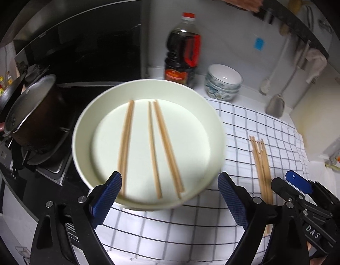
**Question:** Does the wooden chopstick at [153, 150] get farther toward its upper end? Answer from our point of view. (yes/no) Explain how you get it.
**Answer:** Ends: upper [148, 101]; lower [159, 199]
Axis, lower to upper (right, down, forward): [-0.16, -0.81, 0.56]
Result: yes

